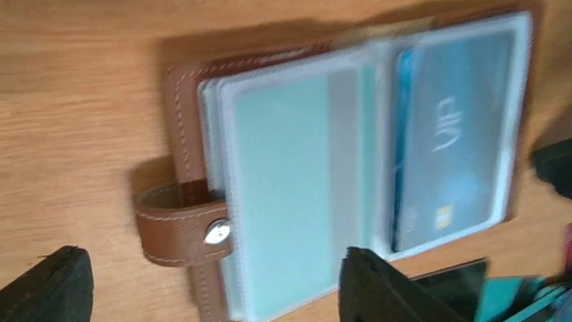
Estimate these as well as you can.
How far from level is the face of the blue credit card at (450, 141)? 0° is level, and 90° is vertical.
1 degree.
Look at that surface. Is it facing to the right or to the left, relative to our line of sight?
Right.
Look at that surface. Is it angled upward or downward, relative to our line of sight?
Down.
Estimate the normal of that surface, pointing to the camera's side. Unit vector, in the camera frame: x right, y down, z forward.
x=0.47, y=0.38, z=-0.80
